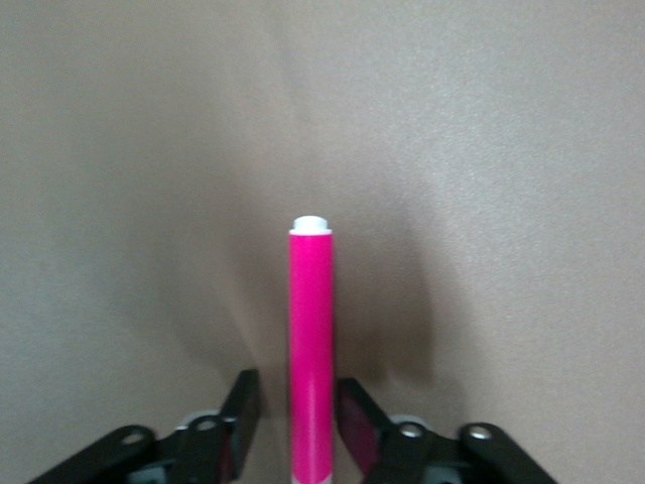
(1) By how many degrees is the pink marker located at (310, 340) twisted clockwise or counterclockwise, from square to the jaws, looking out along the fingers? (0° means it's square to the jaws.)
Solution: 1° clockwise
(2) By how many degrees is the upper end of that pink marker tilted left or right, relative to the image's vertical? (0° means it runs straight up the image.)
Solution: 0°
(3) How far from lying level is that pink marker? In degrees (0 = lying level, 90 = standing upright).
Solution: 0°
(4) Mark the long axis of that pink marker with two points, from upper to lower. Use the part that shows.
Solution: (310, 216) and (311, 483)
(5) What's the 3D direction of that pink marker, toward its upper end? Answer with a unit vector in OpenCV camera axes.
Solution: [0.00, -1.00, -0.05]
